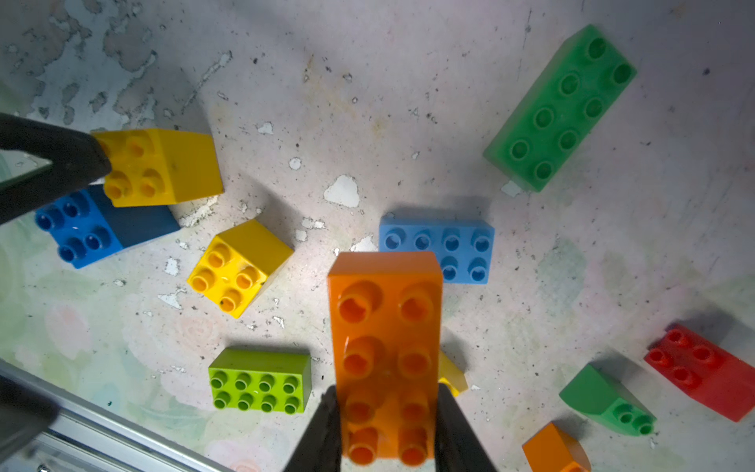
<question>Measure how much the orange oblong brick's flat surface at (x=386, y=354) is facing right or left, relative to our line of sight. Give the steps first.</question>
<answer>Normal (right, down, forward): x=0.00, y=0.22, z=-0.98
Result: 2 degrees right</answer>
